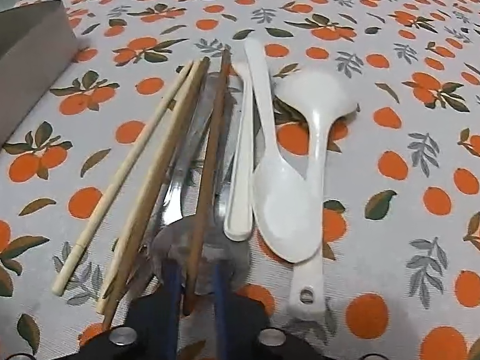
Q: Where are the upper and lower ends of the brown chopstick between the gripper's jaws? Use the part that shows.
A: x=228, y=47 and x=185, y=314
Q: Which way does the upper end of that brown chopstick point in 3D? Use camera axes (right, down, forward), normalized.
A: [0.06, -0.75, 0.66]
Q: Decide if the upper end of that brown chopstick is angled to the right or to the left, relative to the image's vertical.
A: right
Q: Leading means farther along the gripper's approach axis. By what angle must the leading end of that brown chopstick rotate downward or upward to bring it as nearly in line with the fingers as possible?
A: turn it down by 36 deg
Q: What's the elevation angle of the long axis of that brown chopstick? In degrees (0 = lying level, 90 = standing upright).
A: 4 deg
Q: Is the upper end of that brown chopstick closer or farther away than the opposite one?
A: farther away
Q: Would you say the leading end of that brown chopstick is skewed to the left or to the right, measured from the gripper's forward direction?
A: right
